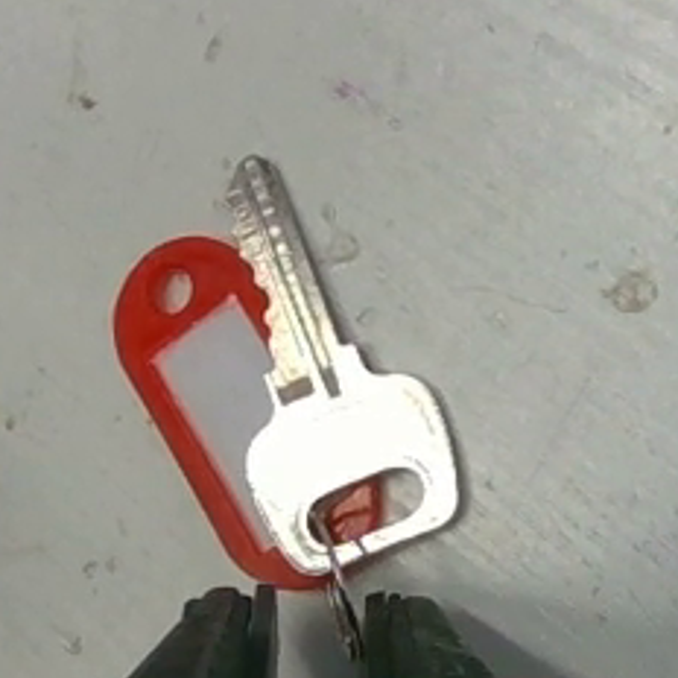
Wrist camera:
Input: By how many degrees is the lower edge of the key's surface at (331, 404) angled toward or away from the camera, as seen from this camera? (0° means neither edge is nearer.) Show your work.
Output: Normal (right, down, forward): x=-0.37, y=-0.14, z=-0.92
Result: Toward the camera by 6 degrees
